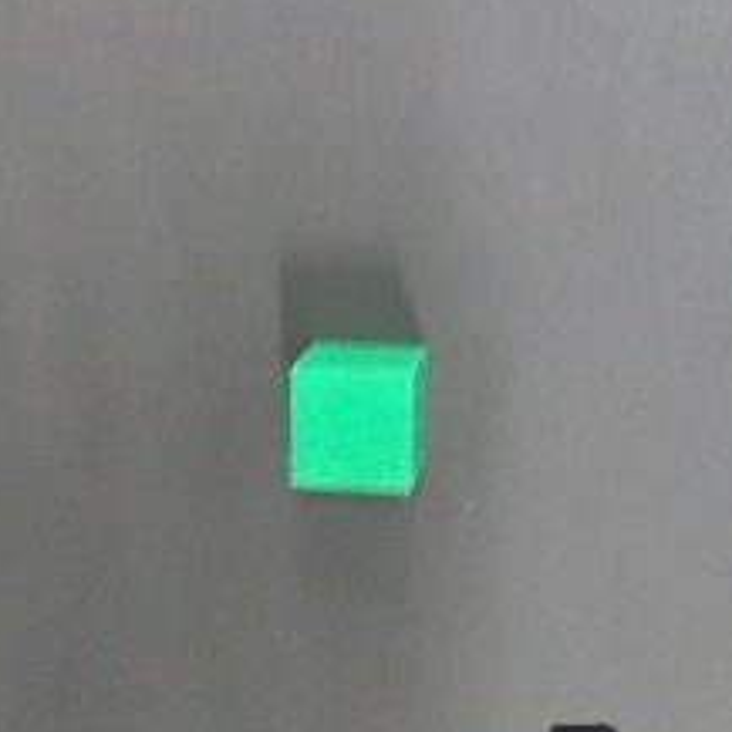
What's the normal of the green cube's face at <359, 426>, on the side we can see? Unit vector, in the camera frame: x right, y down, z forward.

(-0.13, 0.23, -0.96)

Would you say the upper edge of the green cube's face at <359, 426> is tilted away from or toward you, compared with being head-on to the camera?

Toward.

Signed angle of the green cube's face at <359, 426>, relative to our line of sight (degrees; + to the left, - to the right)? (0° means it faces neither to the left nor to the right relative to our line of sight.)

8

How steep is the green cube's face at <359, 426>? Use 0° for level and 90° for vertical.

2°.

